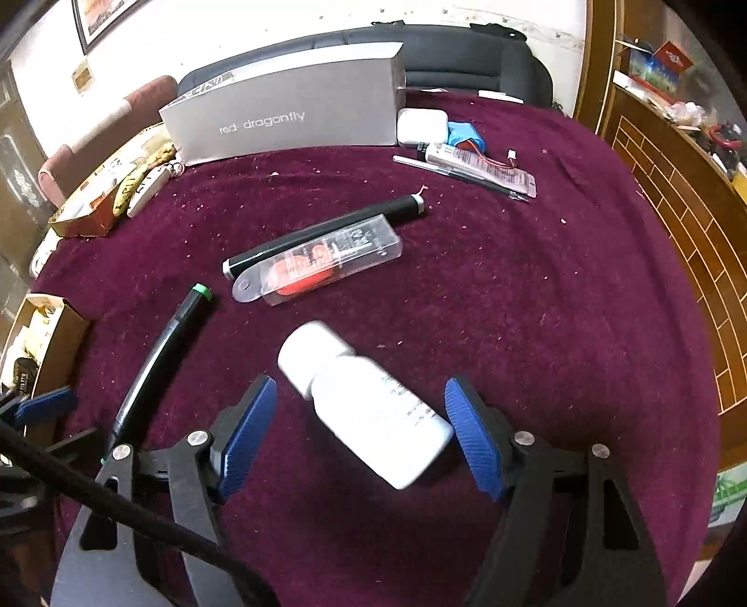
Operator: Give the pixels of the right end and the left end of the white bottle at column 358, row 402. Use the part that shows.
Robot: column 429, row 464 and column 289, row 335
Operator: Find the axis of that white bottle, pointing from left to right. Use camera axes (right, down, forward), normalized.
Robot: (0.71, 0.48, -0.52)
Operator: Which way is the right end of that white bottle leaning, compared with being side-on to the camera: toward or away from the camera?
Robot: Toward
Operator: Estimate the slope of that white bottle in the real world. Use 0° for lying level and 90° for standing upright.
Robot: 8°
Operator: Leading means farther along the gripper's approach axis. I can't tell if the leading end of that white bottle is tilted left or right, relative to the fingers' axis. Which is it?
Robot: Left
